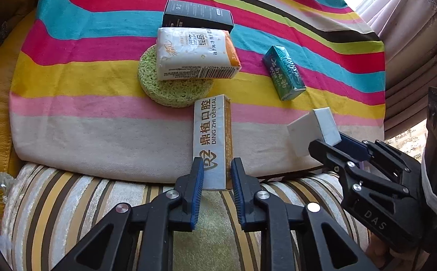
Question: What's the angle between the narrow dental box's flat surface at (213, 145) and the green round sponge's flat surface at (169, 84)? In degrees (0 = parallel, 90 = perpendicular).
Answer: 51 deg

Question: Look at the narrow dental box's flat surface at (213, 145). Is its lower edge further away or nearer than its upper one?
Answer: Nearer

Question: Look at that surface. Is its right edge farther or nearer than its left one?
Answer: Nearer

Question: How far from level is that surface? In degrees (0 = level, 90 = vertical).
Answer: 50 deg

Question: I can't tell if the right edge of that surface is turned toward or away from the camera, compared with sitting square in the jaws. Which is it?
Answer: Toward the camera

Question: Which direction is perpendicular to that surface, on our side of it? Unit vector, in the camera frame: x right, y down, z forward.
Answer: [-0.52, -0.30, -0.80]

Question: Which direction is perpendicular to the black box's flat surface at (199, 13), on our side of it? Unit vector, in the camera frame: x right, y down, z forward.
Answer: [0.33, -0.26, -0.91]

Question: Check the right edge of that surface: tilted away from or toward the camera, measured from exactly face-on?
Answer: Away from the camera

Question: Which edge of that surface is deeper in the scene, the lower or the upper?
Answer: The upper edge

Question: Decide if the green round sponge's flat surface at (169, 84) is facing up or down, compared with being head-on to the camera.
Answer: Up

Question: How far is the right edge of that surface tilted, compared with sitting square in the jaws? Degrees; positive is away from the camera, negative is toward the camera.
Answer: 17

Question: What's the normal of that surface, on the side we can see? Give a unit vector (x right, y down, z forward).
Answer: [0.33, -0.27, -0.90]

